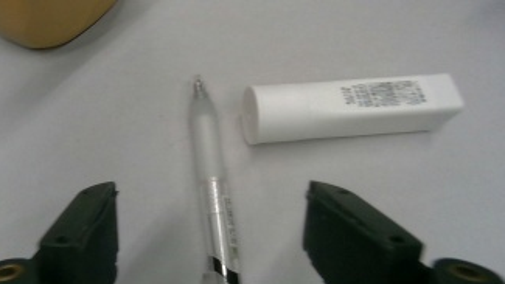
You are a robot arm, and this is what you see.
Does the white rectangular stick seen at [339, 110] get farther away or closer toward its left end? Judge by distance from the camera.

closer

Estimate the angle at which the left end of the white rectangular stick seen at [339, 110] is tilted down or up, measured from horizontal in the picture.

down by 4°

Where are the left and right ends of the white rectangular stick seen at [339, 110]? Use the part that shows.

[241, 117] and [464, 101]

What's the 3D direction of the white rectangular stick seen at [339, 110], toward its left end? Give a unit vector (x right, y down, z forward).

[-0.94, 0.07, -0.32]

